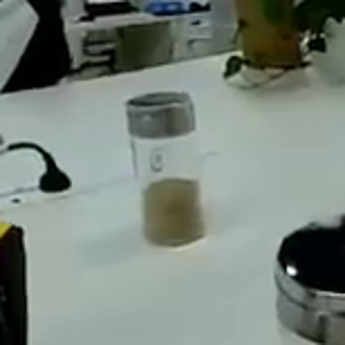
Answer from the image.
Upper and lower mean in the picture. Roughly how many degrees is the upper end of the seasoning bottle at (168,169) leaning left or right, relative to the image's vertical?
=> 6 degrees left
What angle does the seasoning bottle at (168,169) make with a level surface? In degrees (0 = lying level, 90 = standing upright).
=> 90 degrees
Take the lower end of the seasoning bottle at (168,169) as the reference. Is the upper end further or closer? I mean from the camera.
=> closer
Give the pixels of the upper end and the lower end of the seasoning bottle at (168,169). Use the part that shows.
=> (160,93) and (177,244)
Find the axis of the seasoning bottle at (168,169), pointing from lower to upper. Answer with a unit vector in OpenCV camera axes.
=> [-0.09, -0.92, -0.38]
